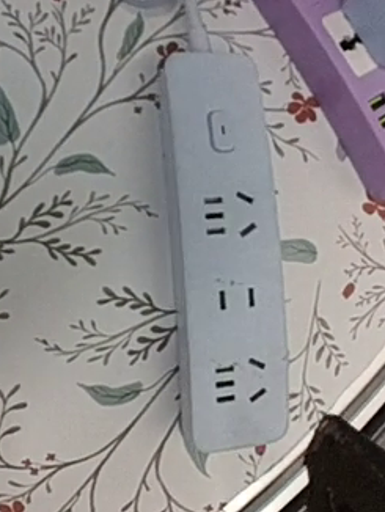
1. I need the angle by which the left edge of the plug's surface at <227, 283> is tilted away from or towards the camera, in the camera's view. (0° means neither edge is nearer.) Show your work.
Normal (right, down, forward): [0.22, -0.05, -0.97]
Result: 17 degrees towards
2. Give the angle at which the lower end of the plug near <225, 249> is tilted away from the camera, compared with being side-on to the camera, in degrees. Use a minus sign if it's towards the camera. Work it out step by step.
Ends: lower <234, 450>; upper <203, 50>
Axis, upper to lower (right, down, forward): [0.07, 1.00, -0.03]
Result: -3
